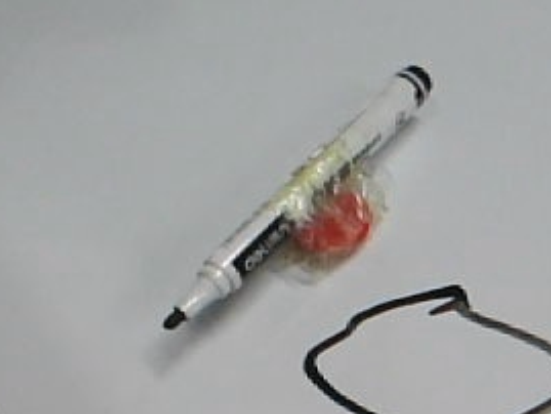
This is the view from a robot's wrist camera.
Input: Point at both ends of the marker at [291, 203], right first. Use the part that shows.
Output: [425, 72] and [164, 326]
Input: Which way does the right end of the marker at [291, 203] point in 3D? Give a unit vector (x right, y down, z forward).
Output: x=0.65, y=-0.63, z=0.42
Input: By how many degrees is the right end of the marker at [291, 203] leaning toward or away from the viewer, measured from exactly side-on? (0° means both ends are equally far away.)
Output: 27 degrees away from the viewer
